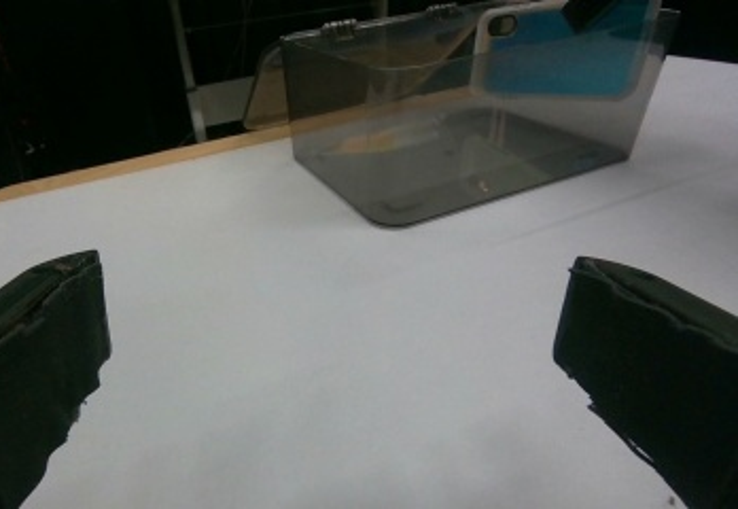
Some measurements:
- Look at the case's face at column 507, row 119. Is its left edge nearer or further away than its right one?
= nearer
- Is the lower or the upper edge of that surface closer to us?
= the upper edge
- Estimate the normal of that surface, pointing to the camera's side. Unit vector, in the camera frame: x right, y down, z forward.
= x=0.50, y=0.49, z=-0.71
